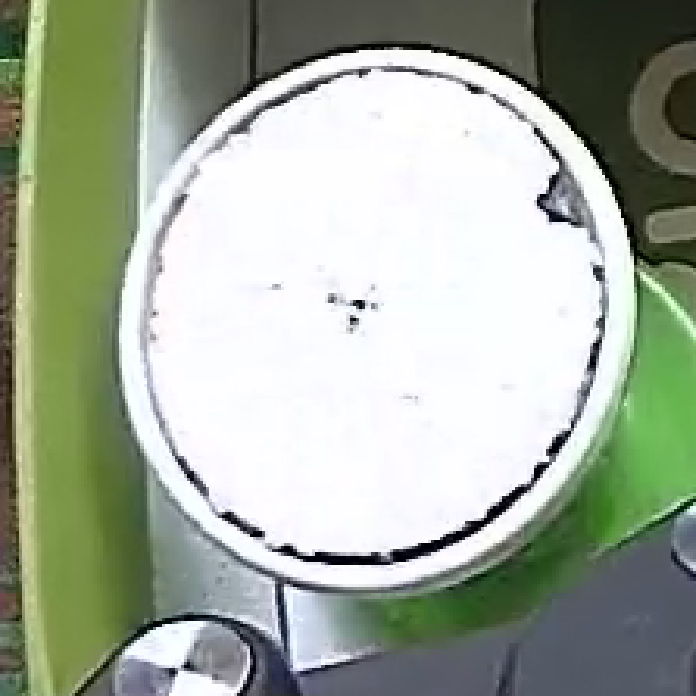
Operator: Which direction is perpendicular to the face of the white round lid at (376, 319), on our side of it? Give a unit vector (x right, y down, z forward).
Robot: x=-0.37, y=-0.30, z=-0.88
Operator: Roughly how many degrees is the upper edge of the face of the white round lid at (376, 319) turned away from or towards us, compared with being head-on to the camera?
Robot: 19° away
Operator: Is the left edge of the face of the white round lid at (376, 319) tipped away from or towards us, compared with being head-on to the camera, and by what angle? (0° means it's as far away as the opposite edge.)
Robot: 22° away
